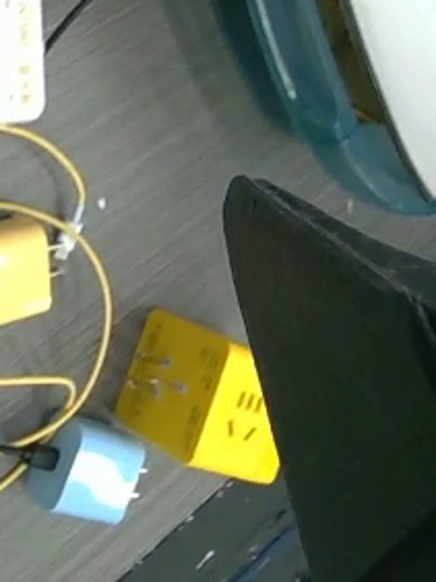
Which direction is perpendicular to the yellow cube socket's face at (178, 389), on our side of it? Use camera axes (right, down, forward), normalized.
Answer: x=-0.64, y=-0.23, z=-0.73
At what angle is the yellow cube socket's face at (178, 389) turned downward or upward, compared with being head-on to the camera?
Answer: upward by 13 degrees
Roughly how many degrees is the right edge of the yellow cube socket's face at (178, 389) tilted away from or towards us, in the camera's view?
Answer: towards us by 43 degrees
